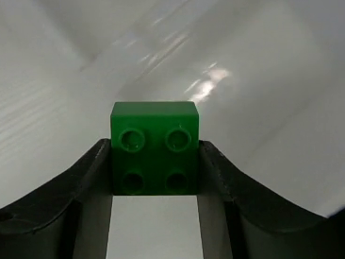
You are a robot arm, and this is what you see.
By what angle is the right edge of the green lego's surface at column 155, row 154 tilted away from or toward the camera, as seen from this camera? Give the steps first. Normal (right, down, forward): x=0.06, y=0.24, z=-0.97
Result: 1° away
